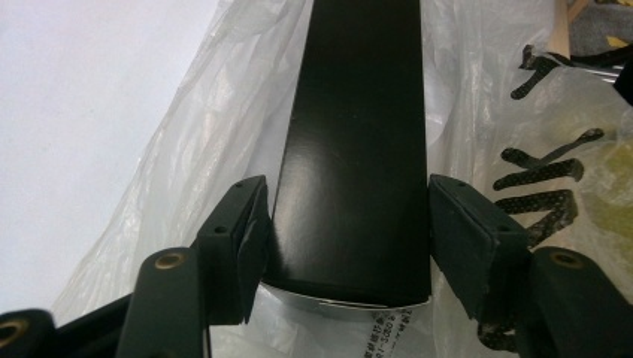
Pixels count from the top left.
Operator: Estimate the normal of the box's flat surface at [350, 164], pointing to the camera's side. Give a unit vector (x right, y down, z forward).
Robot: [-0.03, -0.42, -0.90]
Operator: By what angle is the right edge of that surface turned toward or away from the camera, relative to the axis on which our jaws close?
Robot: Toward by 2 degrees
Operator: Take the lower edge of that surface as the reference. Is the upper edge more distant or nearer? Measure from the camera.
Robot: More distant
